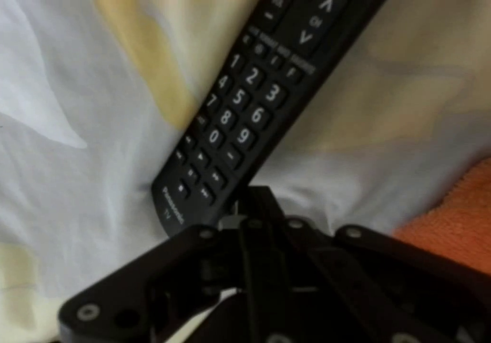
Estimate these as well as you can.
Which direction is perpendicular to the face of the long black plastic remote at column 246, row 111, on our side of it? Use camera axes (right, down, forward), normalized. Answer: x=-0.62, y=-0.06, z=-0.78
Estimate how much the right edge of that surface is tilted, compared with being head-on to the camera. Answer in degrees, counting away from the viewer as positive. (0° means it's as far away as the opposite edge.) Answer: -39
